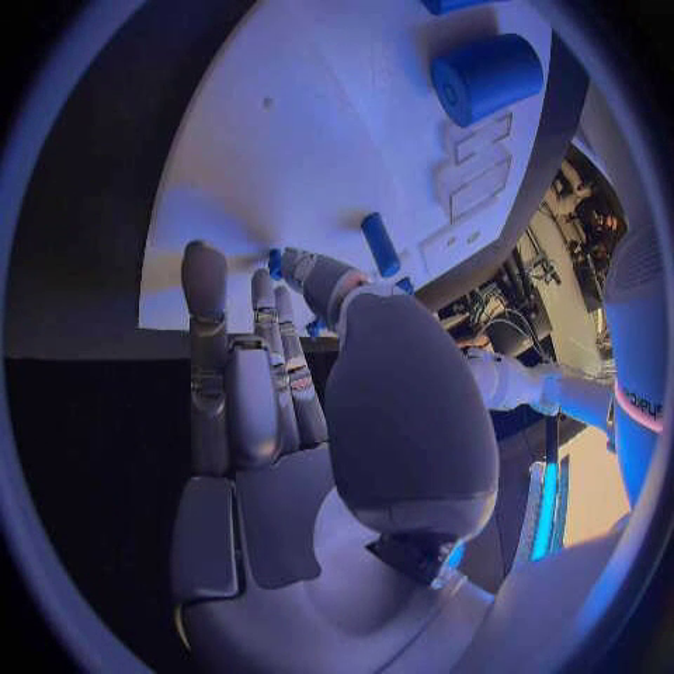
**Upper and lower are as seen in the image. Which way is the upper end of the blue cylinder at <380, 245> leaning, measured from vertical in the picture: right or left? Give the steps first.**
Ends: upper <367, 216>; lower <393, 274>
Result: Left

